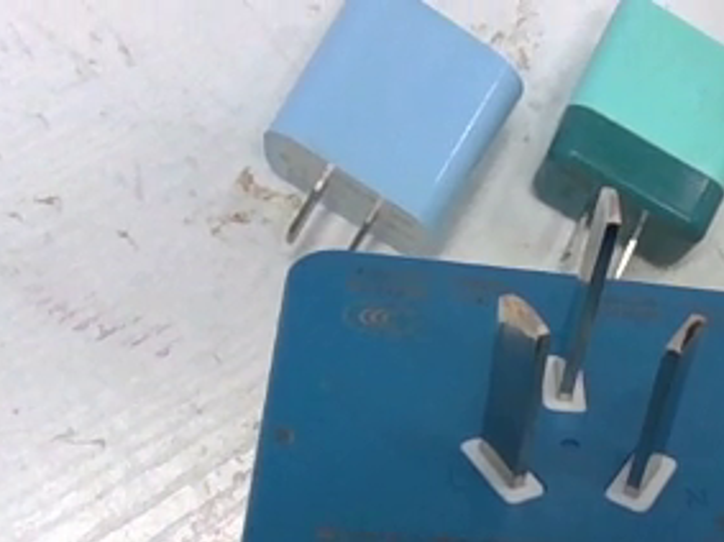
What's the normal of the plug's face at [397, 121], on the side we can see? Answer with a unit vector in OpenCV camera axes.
[0.05, -0.29, -0.96]
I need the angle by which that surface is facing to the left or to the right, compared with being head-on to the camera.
Right by 5°
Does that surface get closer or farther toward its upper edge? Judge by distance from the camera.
Farther
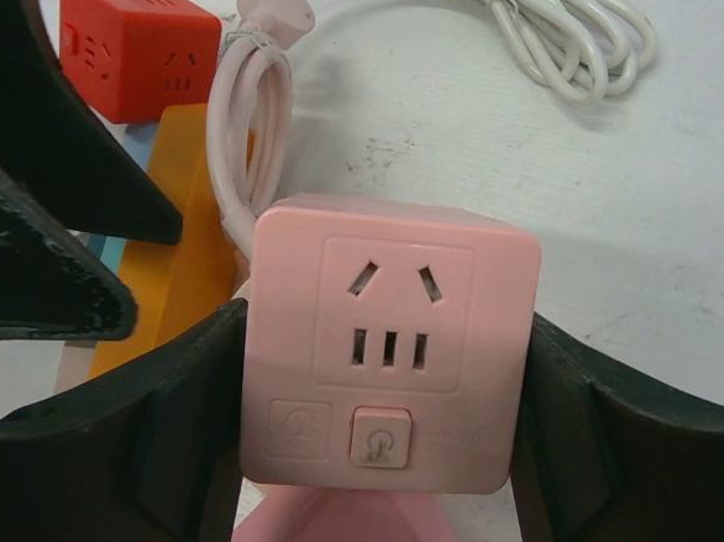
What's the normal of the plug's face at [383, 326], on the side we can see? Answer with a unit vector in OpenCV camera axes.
[0.02, 0.07, -1.00]
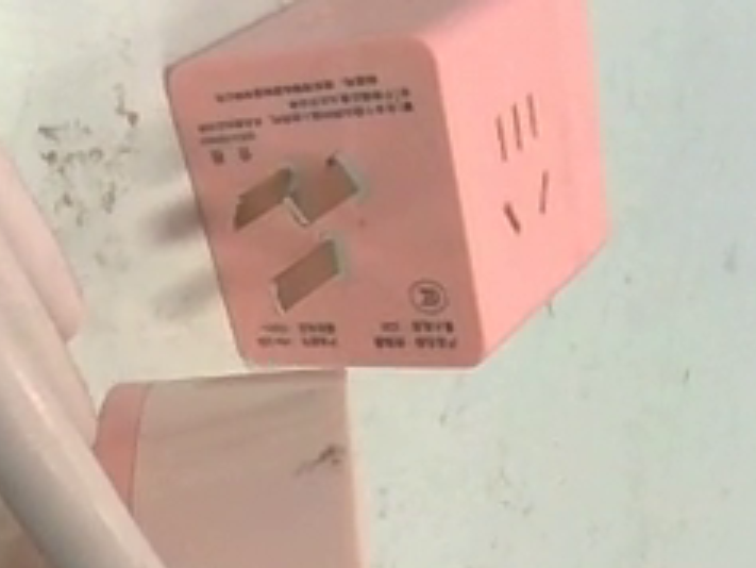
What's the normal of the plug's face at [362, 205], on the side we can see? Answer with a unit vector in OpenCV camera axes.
[-0.48, 0.35, -0.80]
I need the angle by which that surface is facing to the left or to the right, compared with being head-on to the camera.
Left by 31°
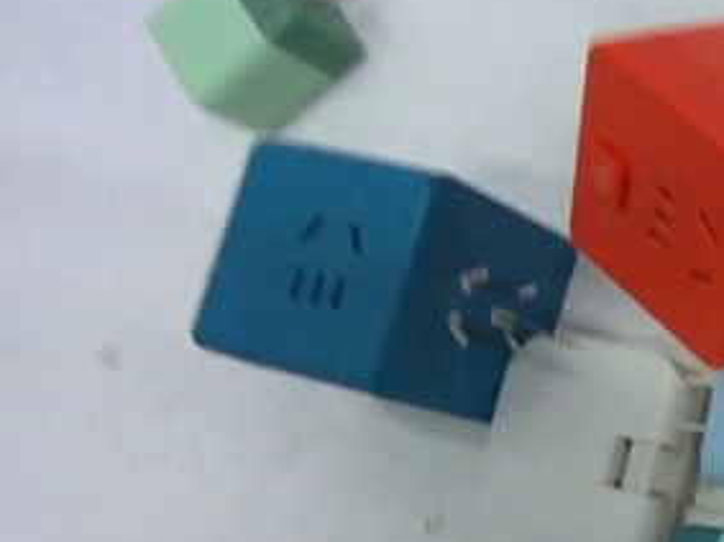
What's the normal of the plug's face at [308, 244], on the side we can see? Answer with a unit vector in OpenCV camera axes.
[-0.66, -0.26, -0.71]
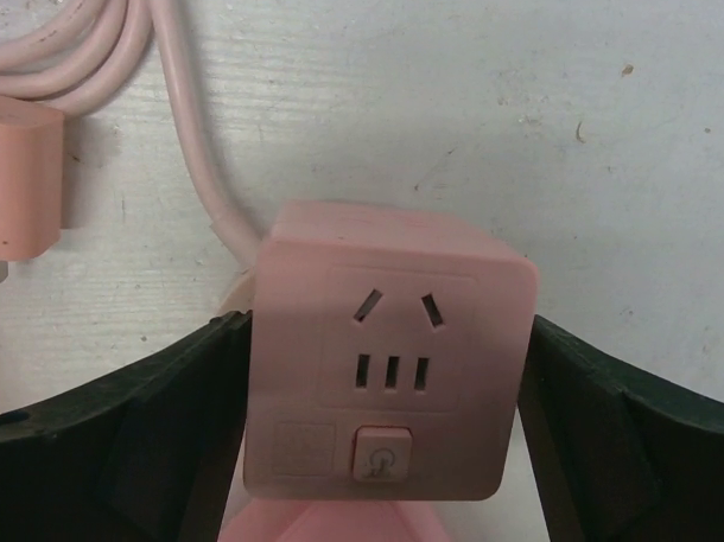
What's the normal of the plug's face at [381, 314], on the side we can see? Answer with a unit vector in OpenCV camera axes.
[0.10, 0.23, -0.97]
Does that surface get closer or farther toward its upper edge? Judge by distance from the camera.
Closer
